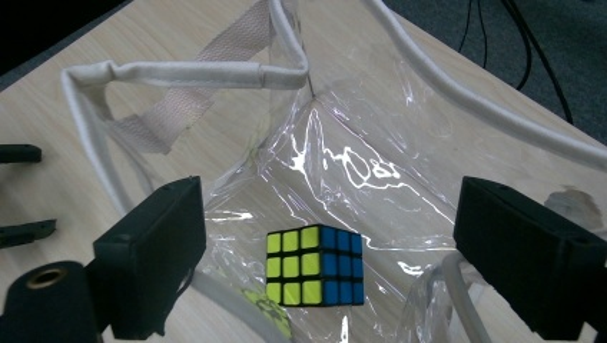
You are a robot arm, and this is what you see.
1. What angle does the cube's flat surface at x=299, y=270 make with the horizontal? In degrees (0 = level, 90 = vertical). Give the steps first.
Normal (right, down, forward): x=-0.65, y=-0.14, z=-0.75
Up: x=-0.05, y=-0.34, z=-0.94
Result: 39 degrees
